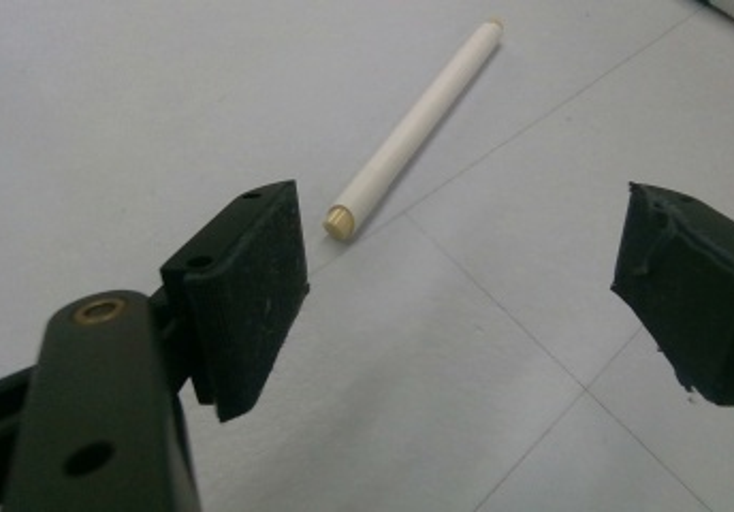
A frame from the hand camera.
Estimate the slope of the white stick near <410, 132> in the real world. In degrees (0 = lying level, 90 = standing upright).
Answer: 1°
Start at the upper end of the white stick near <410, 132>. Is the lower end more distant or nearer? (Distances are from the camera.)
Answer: Nearer
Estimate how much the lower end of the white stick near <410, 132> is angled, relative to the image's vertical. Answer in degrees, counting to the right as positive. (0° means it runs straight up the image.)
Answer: -39
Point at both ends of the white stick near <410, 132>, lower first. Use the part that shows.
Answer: <329, 234> and <499, 21>
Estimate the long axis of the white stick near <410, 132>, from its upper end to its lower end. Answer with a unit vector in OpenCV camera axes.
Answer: x=-0.53, y=0.74, z=-0.42
